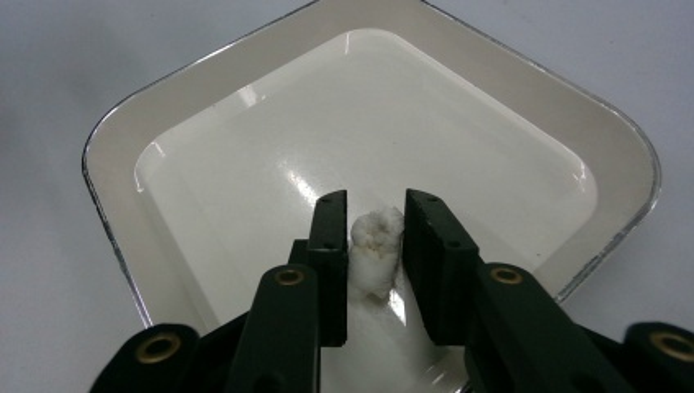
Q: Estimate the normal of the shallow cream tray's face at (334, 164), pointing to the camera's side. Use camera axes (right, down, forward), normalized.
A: (-0.09, -0.53, -0.85)
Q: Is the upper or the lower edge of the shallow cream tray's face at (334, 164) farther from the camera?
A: upper
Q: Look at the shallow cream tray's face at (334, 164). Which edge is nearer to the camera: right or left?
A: right
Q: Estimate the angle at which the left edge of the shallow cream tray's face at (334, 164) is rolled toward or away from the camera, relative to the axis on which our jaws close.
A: 6° away
